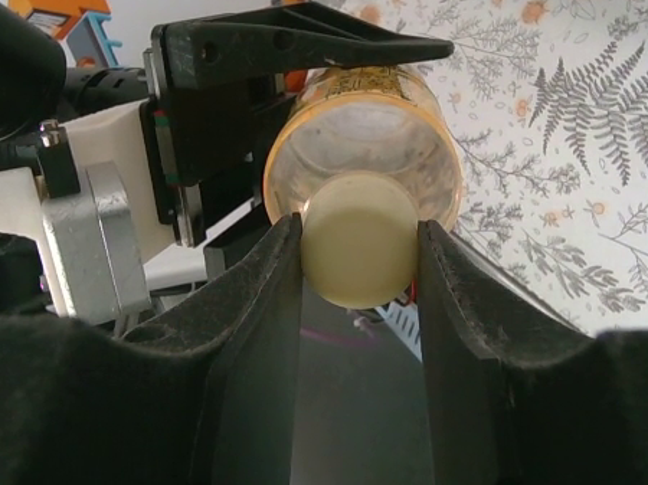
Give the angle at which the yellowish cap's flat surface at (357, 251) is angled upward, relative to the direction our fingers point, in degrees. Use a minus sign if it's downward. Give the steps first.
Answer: Normal (right, down, forward): x=-0.03, y=0.26, z=-0.97
Fingers: x=0.05, y=-0.85, z=0.52
Result: 44
